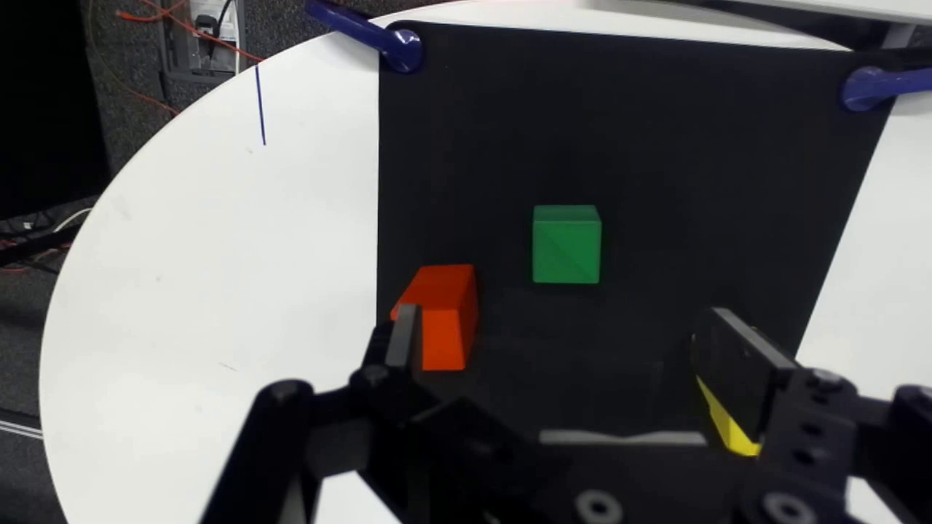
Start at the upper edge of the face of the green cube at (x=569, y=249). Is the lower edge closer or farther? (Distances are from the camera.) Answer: farther
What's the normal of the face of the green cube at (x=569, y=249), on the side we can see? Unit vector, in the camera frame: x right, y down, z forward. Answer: x=-0.16, y=0.35, z=-0.92
